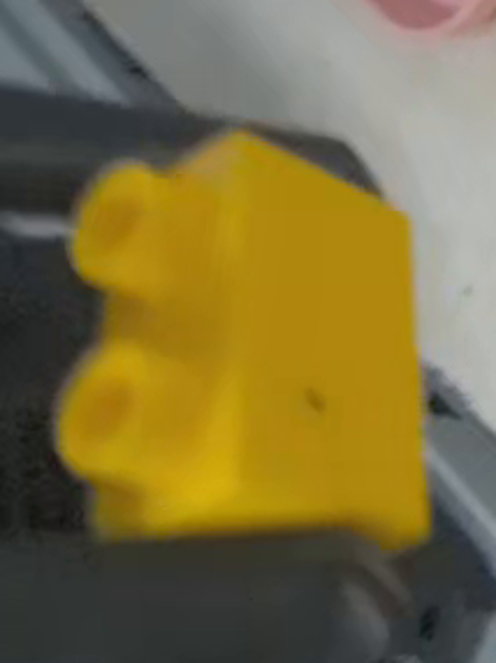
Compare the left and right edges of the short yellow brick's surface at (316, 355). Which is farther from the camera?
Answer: right
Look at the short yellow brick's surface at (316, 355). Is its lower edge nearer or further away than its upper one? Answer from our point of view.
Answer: nearer
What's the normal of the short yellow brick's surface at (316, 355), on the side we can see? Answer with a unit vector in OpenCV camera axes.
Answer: [0.57, -0.28, -0.77]
